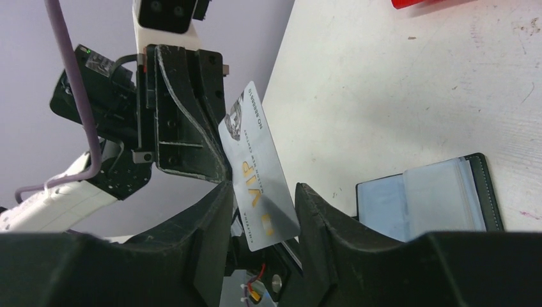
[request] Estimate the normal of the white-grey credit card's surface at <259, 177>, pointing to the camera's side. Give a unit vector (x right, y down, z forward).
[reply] x=-0.79, y=0.07, z=-0.61
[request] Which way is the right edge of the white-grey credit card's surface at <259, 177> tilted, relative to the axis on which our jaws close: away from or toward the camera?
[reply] toward
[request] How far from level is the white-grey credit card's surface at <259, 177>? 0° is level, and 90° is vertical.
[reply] 18°
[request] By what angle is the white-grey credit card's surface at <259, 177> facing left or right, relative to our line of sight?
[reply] left by 55°
